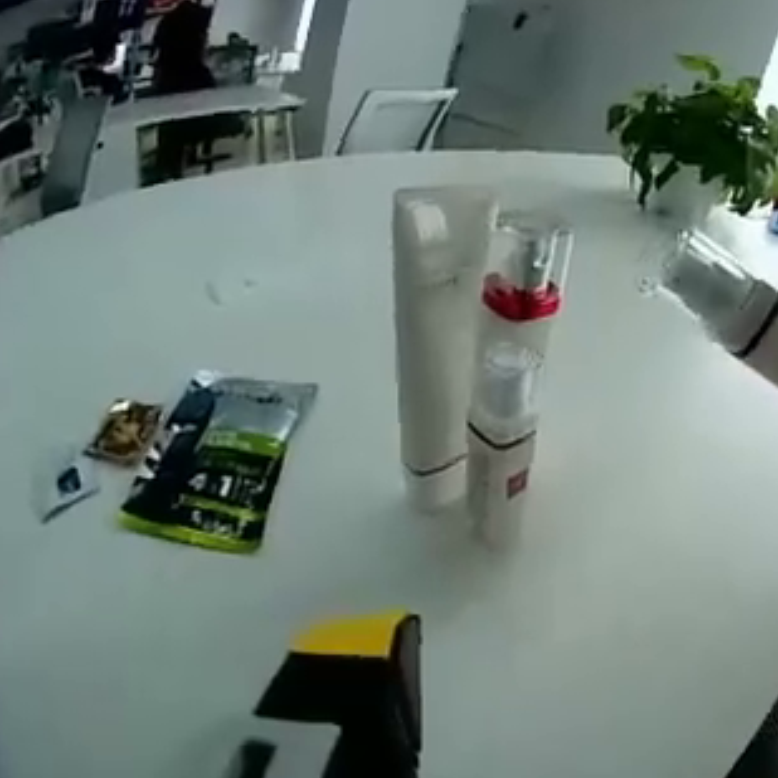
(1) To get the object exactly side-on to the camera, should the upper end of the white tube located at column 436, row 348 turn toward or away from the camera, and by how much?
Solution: turn it away from the camera by 31 degrees
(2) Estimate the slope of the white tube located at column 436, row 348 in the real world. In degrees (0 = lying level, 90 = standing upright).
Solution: 87 degrees
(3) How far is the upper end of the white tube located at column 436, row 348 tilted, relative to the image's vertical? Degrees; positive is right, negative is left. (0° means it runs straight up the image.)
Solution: 1
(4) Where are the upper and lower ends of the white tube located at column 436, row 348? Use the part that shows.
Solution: column 446, row 188 and column 441, row 509
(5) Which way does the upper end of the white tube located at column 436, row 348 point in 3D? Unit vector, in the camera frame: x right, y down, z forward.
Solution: x=-0.05, y=-0.84, z=-0.53
